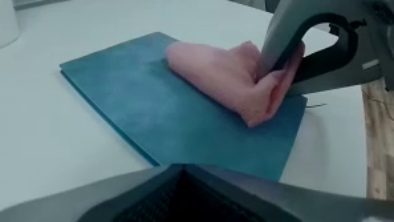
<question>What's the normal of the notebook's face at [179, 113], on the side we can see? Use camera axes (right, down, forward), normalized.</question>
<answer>(0.15, -0.70, -0.70)</answer>
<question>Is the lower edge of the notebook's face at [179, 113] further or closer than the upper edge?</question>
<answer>Closer</answer>
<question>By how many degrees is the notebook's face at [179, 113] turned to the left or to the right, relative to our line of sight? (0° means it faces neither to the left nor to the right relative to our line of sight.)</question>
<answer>To the right by 7°</answer>
